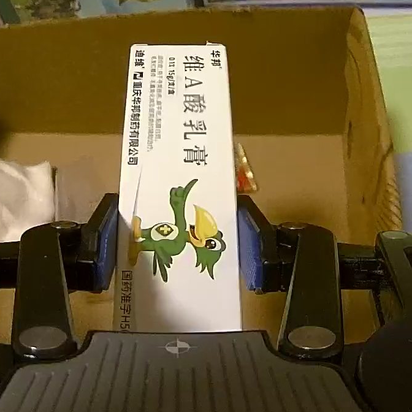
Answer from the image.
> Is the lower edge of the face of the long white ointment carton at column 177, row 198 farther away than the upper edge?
no
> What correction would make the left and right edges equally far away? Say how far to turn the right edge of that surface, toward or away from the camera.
0°
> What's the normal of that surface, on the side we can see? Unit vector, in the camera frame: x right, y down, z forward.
(0.06, -0.36, -0.93)
